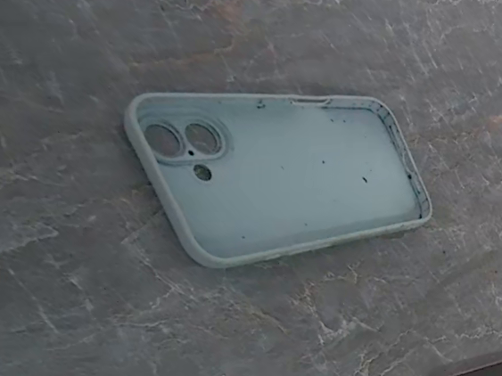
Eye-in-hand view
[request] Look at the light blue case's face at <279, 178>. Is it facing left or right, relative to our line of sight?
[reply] Right.
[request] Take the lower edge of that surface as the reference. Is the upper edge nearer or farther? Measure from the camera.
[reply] Farther.
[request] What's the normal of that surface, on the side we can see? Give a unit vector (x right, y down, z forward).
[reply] [0.41, -0.41, -0.81]
